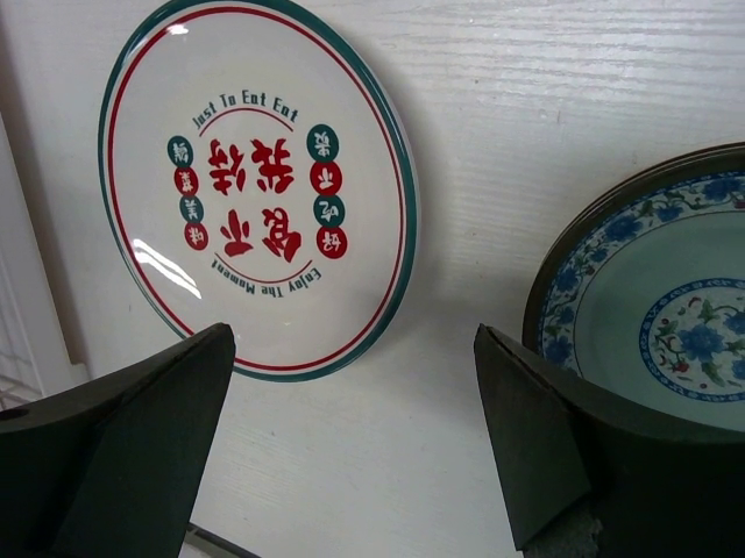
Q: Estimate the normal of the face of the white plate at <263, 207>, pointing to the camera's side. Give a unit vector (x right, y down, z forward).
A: x=-0.41, y=0.31, z=-0.86
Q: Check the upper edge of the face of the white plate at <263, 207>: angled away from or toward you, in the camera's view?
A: Toward me
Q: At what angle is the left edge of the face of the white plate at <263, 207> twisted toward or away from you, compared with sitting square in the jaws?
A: Away from me by 24°
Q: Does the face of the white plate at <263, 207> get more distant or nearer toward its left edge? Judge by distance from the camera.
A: More distant
